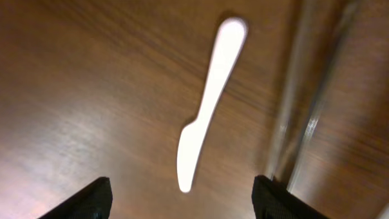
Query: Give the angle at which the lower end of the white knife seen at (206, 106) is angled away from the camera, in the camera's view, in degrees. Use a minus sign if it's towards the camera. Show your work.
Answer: Ends: lower (175, 189); upper (239, 18)
Axis, upper to lower (right, down, forward): x=-0.32, y=0.90, z=0.29
Result: 18
